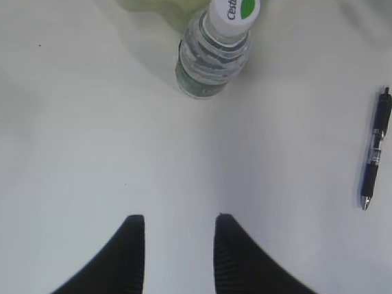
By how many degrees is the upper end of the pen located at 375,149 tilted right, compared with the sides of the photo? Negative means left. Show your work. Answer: Ends: upper 388,87; lower 363,209
Result: 11
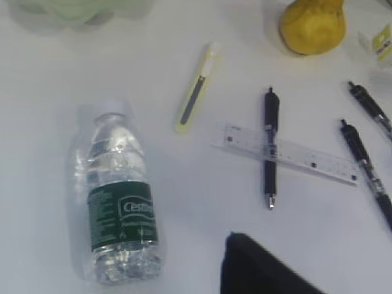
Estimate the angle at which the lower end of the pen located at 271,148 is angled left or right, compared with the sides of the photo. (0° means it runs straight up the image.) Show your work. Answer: Ends: lower 270,210; upper 272,87
Result: 1 deg left.
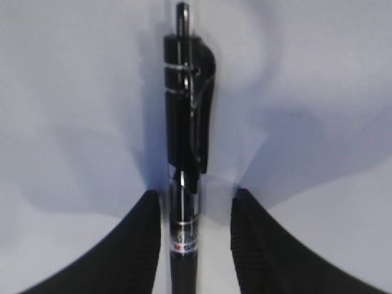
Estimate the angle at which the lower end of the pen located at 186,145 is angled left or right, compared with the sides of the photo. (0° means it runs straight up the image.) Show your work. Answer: Ends: lower 182,293; upper 188,2
Result: 1 deg left.
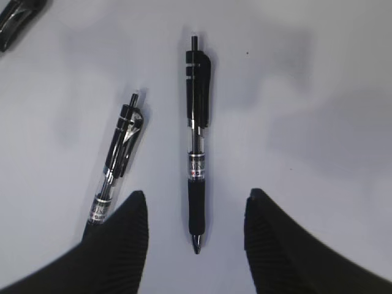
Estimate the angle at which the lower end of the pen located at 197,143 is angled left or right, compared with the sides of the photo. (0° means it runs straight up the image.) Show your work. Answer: Ends: lower 195,253; upper 198,35
Result: 1 deg left.
